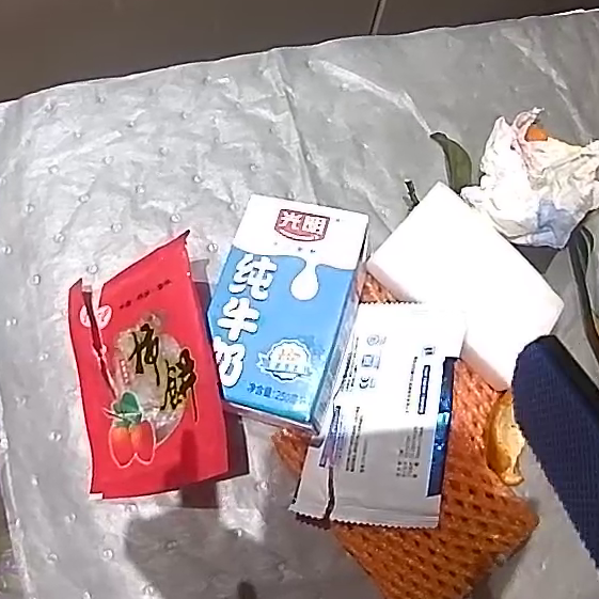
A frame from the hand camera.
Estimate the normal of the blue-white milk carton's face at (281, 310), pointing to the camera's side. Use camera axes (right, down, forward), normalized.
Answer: [-0.13, -0.35, -0.93]
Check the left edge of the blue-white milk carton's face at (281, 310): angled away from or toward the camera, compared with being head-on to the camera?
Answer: away from the camera
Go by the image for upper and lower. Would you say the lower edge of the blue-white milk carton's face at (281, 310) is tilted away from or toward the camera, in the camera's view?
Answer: toward the camera
